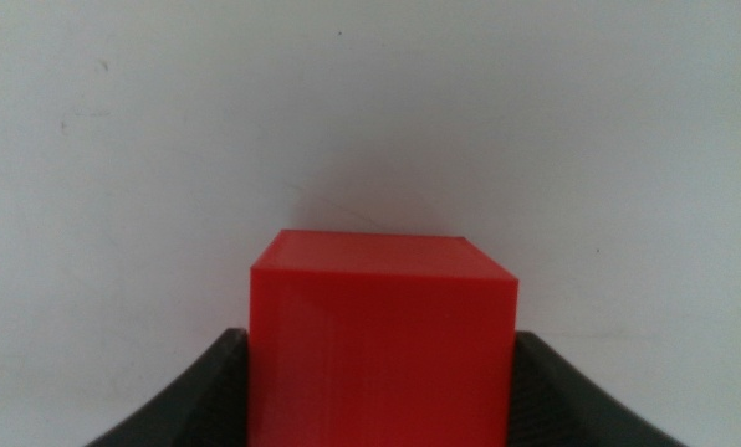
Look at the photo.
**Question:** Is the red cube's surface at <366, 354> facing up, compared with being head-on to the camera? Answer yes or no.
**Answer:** no

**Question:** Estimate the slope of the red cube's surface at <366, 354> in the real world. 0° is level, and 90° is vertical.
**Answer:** 3 degrees

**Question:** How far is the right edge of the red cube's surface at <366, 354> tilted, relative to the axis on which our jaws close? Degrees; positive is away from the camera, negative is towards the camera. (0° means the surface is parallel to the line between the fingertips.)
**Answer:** 1

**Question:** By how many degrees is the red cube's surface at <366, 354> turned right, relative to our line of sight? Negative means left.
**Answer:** 3

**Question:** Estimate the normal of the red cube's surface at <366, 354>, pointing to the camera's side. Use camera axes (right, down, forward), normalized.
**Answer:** [0.06, 0.10, -0.99]

